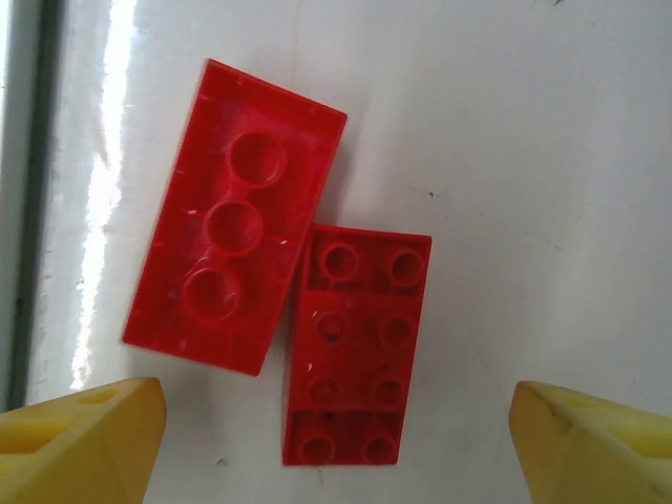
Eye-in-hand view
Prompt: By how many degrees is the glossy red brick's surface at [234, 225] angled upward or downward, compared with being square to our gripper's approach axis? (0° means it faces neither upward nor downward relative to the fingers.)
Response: 20° upward

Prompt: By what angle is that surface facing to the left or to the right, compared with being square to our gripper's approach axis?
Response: 12° to the right

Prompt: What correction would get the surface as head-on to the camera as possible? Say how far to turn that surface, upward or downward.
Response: Turn it 3° upward

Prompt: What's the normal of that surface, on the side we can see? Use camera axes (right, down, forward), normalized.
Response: [0.20, 0.12, -0.97]

